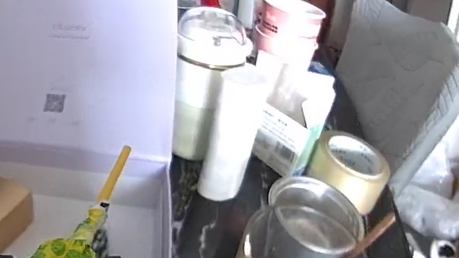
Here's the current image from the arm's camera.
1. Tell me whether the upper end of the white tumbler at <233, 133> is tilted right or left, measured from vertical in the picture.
right
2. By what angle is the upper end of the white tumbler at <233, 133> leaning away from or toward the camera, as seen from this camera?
30° toward the camera
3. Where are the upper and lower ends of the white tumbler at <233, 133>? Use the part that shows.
<250, 65> and <213, 201>
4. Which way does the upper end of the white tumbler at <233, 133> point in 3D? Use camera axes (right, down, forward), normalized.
[0.23, -0.85, -0.47]
